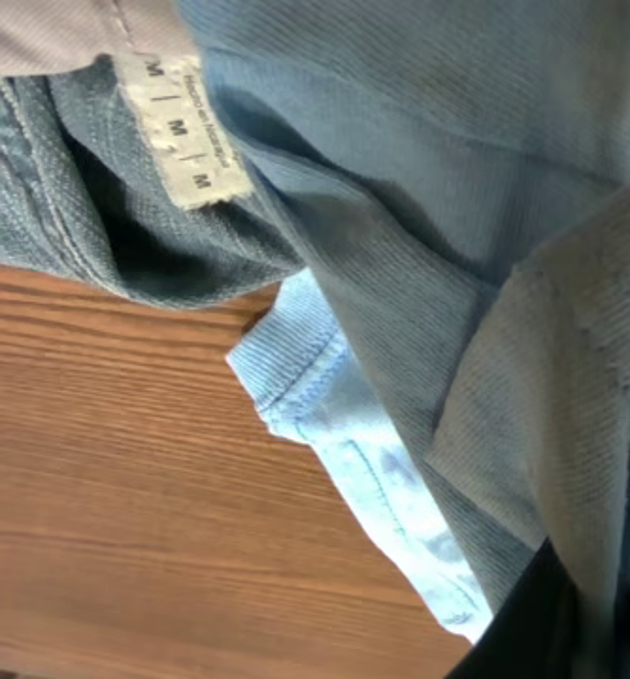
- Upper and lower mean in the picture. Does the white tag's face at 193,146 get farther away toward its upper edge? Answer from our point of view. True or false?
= false
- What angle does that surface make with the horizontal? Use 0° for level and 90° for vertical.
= 28 deg
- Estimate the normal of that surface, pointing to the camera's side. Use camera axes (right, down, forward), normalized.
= x=-0.02, y=0.65, z=-0.76
